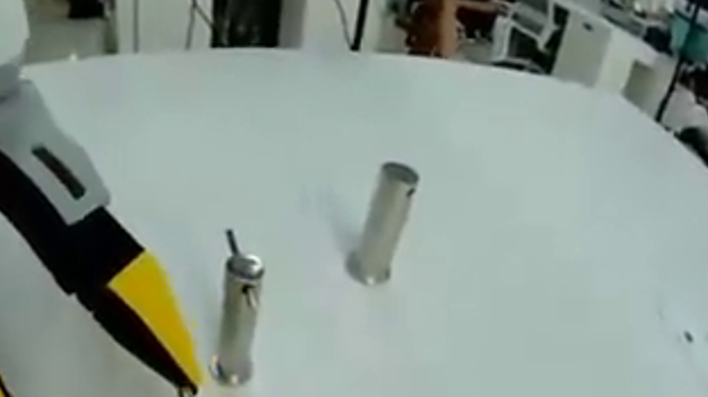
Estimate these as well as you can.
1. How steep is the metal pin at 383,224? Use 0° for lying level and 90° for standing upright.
89 deg
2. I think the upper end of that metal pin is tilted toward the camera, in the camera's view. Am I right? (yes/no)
yes
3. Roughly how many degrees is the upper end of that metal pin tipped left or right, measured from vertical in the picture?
17 deg right
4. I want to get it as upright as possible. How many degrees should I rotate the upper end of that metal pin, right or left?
turn it 1 deg right
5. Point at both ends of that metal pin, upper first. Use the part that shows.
401,165 and 364,283
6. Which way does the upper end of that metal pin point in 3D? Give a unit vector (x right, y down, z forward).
(0.21, -0.82, -0.54)
